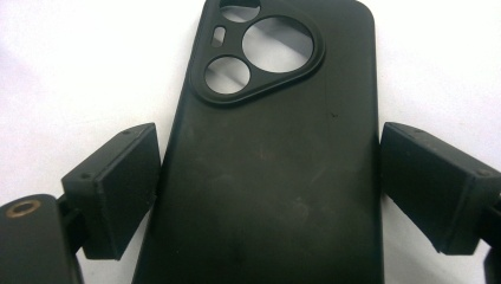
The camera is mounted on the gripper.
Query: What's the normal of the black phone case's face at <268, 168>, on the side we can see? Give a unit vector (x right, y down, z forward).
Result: [-0.01, -0.34, -0.94]
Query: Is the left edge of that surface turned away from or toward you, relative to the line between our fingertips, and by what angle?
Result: Away from me by 1 degree
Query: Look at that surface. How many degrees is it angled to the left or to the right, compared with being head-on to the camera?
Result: To the right by 4 degrees
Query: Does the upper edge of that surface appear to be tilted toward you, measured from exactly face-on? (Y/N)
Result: N
